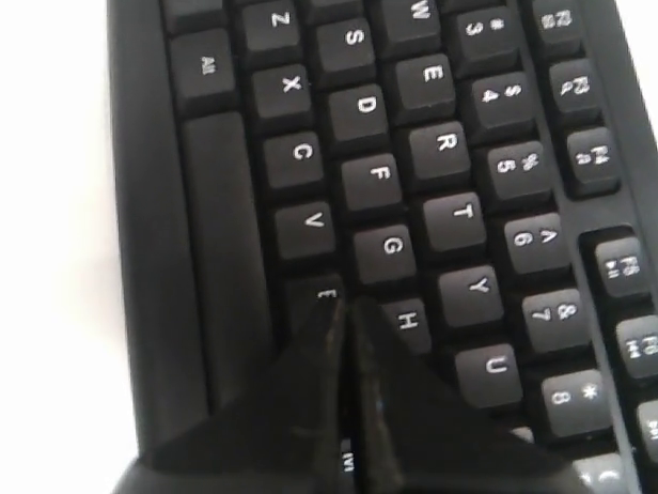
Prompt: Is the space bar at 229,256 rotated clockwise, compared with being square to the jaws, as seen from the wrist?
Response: Nope

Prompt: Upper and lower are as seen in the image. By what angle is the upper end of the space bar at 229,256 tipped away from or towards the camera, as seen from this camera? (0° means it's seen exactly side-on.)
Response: 8° away

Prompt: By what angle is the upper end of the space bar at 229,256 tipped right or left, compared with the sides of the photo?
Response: 6° left

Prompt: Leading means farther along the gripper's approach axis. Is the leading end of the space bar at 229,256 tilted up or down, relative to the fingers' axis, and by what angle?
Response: 59° up

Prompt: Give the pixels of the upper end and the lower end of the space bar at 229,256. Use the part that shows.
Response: 214,115 and 244,403

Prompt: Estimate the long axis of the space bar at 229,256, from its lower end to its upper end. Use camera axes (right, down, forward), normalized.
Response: x=-0.14, y=-0.98, z=0.12

